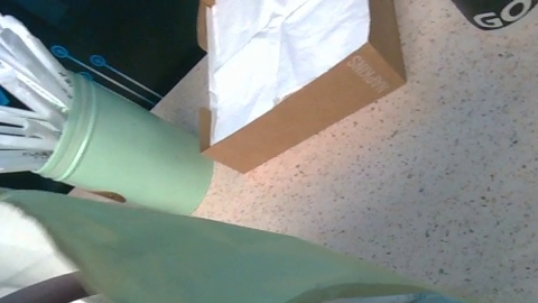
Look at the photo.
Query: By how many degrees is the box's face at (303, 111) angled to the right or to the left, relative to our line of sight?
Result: 5° to the right
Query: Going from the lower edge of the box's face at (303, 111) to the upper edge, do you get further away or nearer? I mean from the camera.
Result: nearer
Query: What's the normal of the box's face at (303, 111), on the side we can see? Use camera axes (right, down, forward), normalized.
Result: x=0.02, y=0.83, z=-0.56
